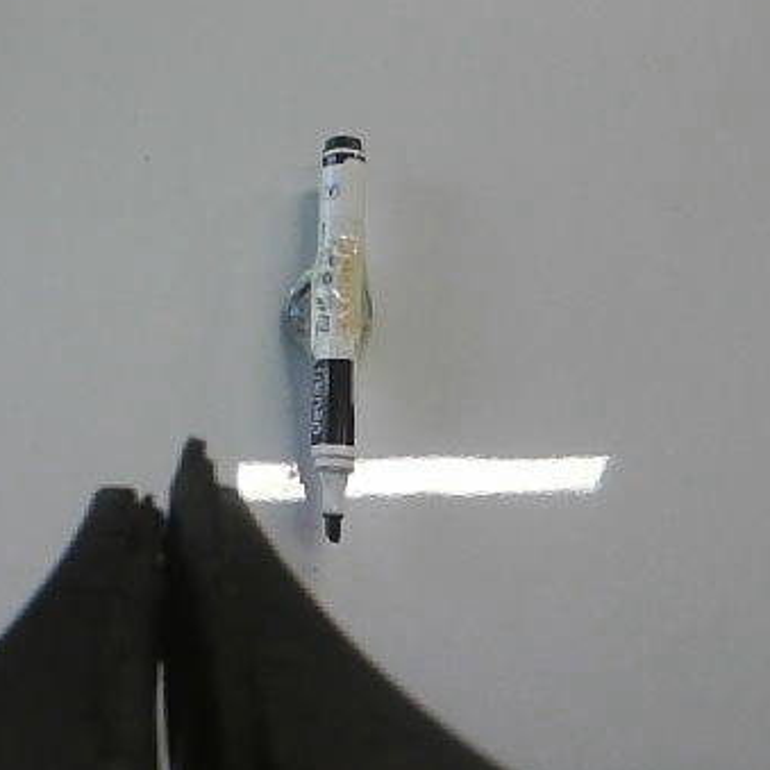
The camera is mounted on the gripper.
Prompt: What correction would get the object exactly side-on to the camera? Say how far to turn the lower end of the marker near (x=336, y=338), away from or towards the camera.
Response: Turn it 15 degrees away from the camera

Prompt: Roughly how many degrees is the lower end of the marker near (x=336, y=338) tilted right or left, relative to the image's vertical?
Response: 2 degrees left

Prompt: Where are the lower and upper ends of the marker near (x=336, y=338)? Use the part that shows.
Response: (x=329, y=541) and (x=343, y=137)

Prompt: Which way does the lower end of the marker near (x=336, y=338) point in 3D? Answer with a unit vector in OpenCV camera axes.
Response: x=-0.03, y=0.98, z=-0.22

